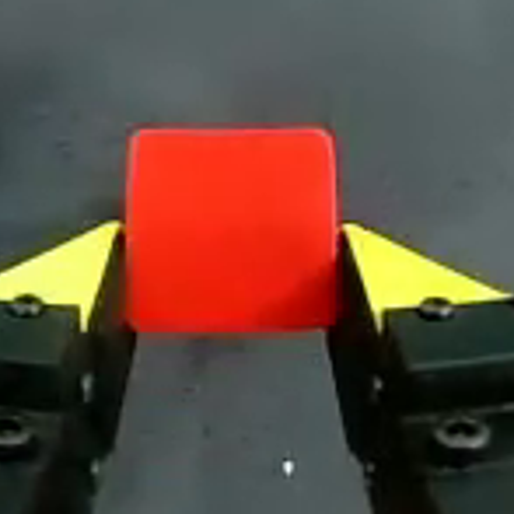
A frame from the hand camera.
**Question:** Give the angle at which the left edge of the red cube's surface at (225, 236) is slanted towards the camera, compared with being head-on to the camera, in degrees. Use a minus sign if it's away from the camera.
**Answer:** -2

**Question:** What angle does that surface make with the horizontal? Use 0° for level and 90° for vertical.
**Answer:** 5 degrees

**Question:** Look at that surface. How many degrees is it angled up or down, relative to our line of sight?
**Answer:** 5 degrees up

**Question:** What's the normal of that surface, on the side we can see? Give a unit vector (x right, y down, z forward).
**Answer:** (0.01, -0.05, -1.00)

